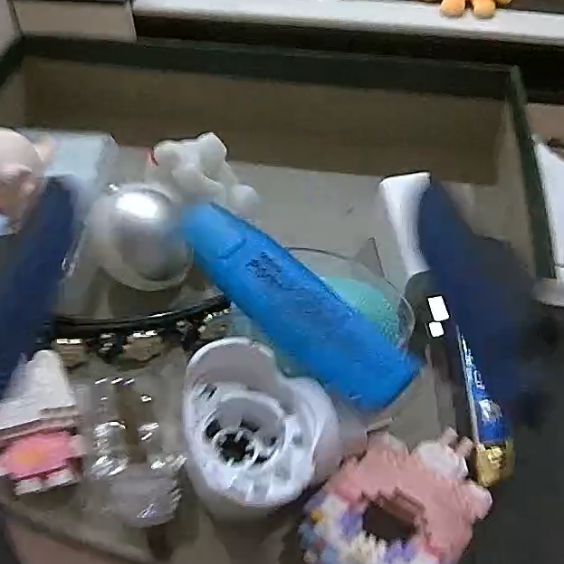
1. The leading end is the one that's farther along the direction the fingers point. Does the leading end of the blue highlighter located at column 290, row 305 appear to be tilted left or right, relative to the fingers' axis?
left
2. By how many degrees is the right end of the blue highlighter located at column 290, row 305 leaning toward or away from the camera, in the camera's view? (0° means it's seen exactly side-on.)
17 degrees toward
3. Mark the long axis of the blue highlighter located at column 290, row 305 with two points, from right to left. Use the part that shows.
column 396, row 397 and column 188, row 207
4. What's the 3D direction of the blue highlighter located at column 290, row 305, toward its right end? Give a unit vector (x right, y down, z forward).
[0.69, 0.65, -0.31]
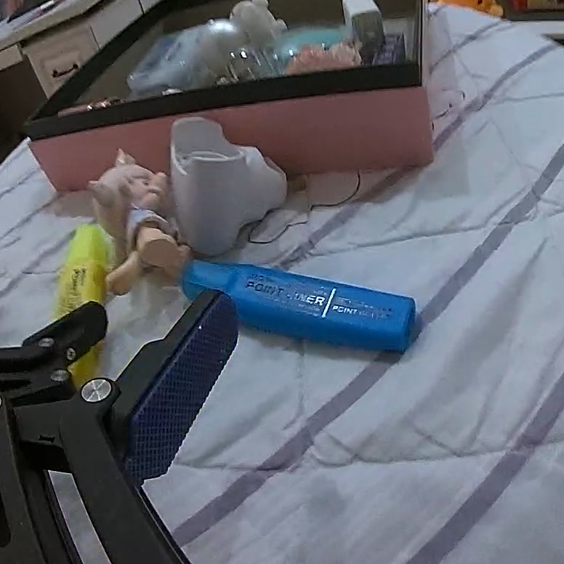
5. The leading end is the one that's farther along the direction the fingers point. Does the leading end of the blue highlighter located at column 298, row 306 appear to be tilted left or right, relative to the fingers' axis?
left
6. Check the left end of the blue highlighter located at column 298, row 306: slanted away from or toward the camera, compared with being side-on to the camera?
away
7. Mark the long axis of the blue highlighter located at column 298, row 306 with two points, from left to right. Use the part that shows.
column 184, row 268 and column 415, row 335
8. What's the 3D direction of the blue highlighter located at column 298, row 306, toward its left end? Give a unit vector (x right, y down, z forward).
[-0.84, -0.22, 0.49]
